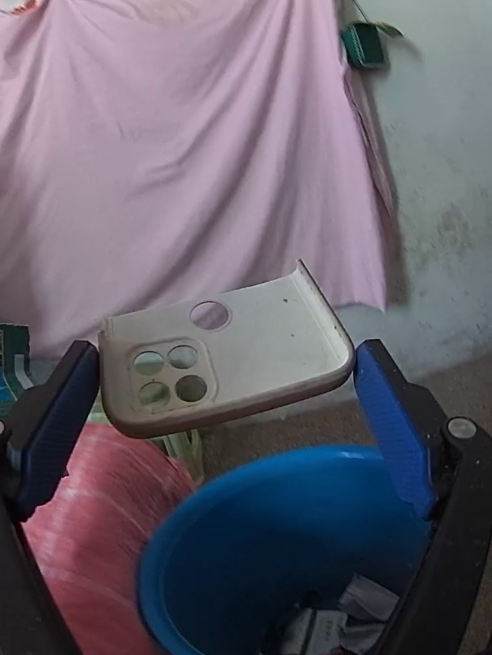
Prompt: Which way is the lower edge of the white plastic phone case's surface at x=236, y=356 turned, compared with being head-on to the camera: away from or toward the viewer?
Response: Toward.

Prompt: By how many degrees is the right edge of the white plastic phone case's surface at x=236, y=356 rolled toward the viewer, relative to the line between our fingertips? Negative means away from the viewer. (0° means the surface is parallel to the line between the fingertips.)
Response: 7

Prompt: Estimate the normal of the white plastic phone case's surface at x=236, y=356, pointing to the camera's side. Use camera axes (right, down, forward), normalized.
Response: x=-0.08, y=-0.63, z=-0.77

